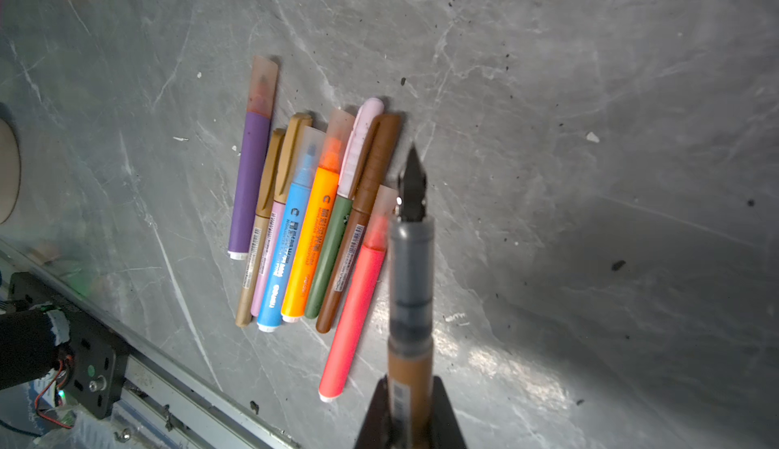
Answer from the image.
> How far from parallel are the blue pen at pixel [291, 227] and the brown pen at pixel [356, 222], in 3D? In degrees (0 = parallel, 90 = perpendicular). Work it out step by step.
Ends: upper [316, 129]; lower [264, 331]
Axis, lower to upper (right, down, forward): (0.29, -0.95, -0.07)
Other ends: upper [391, 111]; lower [322, 333]
Other axis, lower to upper: (0.33, -0.94, -0.12)
Result: 4 degrees.
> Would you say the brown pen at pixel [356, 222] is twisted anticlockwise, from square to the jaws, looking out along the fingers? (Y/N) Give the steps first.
Ends: upper [391, 111]; lower [322, 333]
Axis, lower to upper (right, down, forward): (0.33, -0.94, -0.12)
Fingers: (0.04, -0.42, 0.91)
Result: N
